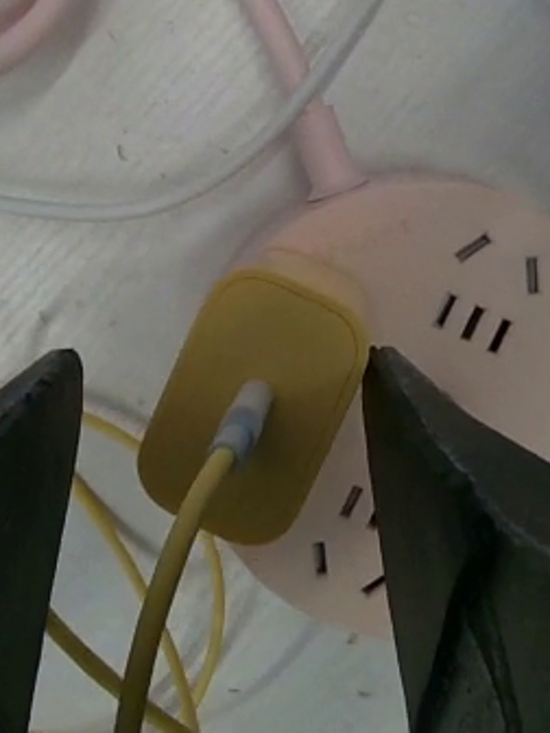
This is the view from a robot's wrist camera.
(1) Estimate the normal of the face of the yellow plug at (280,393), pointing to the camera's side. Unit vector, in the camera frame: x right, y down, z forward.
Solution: x=-0.16, y=0.19, z=-0.97
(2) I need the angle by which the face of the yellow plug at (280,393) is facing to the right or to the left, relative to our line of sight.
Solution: left by 9°
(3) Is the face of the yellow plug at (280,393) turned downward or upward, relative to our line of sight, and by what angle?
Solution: down by 13°
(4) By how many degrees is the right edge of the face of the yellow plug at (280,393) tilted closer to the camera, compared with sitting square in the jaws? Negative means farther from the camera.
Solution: 10
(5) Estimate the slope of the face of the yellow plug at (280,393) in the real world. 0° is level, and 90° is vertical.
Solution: 10°
